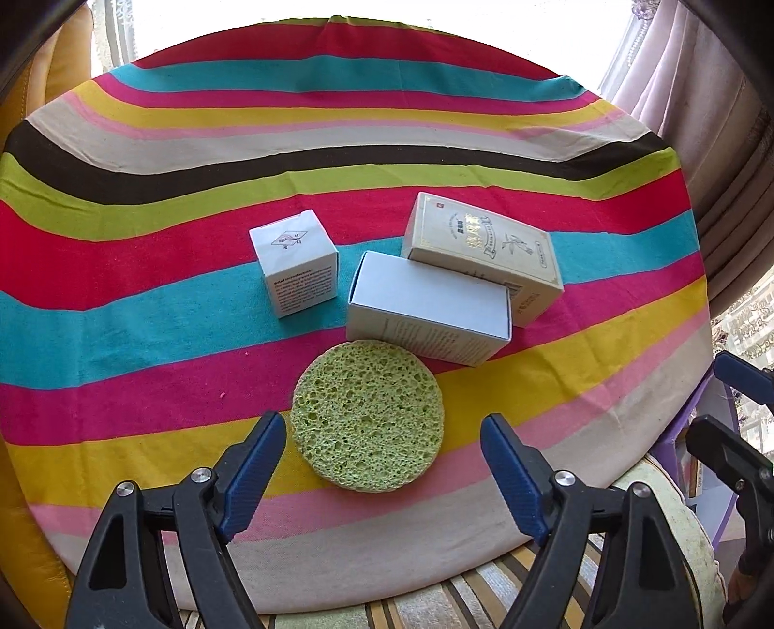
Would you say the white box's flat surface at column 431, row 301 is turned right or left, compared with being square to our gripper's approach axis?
right

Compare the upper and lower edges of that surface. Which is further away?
upper

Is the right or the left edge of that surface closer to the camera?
left

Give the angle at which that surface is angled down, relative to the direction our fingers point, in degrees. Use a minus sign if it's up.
-40

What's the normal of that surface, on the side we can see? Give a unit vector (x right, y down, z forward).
(0.15, -0.47, -0.87)

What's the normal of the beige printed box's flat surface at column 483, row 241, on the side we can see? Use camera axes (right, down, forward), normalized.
(0.15, -0.48, -0.86)

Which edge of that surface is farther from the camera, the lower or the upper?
upper

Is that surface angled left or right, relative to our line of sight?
right

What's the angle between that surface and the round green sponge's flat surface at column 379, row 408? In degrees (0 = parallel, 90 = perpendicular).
0 degrees

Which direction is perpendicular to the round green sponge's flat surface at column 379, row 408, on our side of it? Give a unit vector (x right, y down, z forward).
(0.15, -0.48, -0.86)

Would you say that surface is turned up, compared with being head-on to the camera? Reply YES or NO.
YES

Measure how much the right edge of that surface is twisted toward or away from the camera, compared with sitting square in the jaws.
away by 7 degrees

